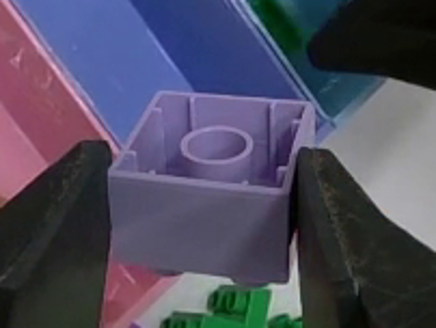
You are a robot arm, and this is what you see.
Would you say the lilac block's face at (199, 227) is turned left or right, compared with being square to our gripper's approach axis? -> left
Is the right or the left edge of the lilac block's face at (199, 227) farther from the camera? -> left
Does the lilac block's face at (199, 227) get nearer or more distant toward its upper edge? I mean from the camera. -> nearer
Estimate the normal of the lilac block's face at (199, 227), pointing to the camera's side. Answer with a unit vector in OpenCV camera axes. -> (-0.23, 0.49, -0.84)
